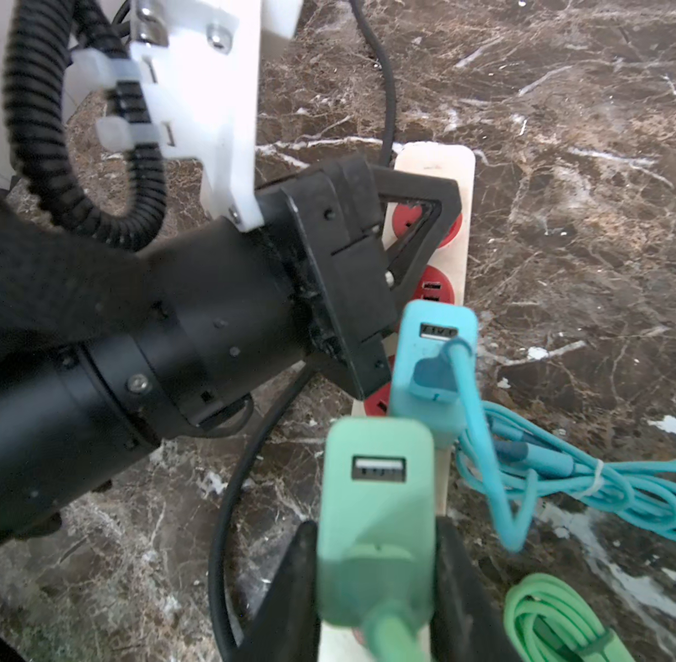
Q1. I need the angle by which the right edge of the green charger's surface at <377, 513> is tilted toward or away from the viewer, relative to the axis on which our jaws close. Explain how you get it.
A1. Normal (right, down, forward): [-0.09, -0.31, -0.95]
Line between the fingertips: [0.99, 0.01, -0.10]
Result: 1° away from the viewer.

